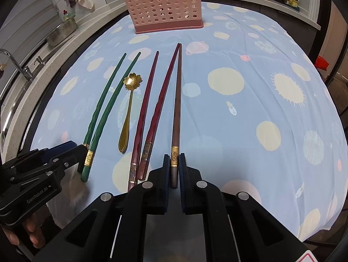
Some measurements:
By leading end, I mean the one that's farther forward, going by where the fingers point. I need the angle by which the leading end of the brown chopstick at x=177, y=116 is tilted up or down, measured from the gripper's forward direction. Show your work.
Ends: upper x=180, y=43; lower x=172, y=188
Axis, lower to upper (right, down, forward): [0.06, -0.90, 0.44]
Fingers: [0.00, -0.29, 0.96]
Result: 47 deg up.
